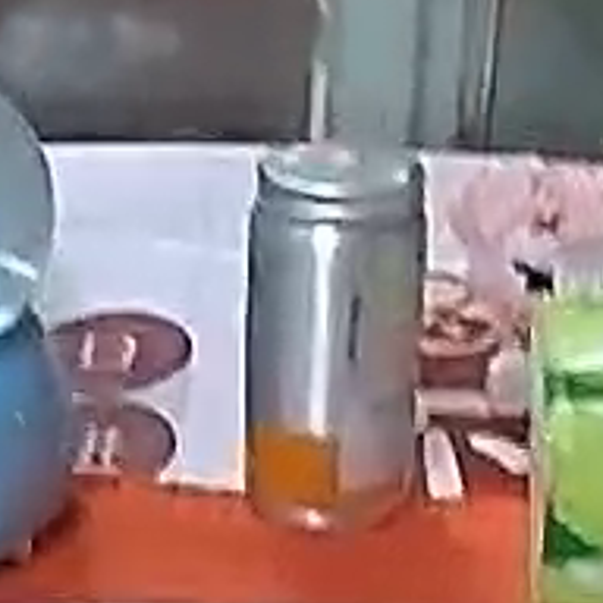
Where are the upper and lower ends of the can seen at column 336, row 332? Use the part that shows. column 336, row 142 and column 337, row 522
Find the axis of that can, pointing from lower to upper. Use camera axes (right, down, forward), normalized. x=-0.02, y=-0.95, z=-0.32
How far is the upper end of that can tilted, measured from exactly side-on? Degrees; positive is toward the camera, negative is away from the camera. 20
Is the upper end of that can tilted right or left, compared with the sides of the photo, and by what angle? 0 degrees
